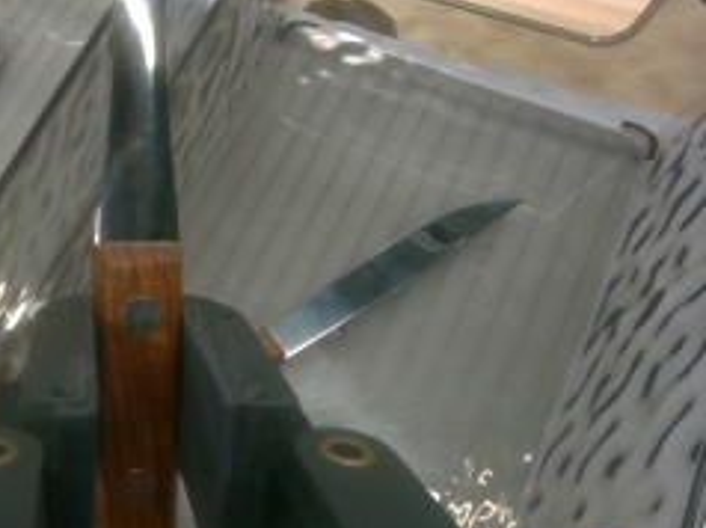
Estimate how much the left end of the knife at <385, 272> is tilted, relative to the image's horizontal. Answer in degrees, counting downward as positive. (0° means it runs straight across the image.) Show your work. Ends: left <274, 341>; right <513, 192>
Result: 32
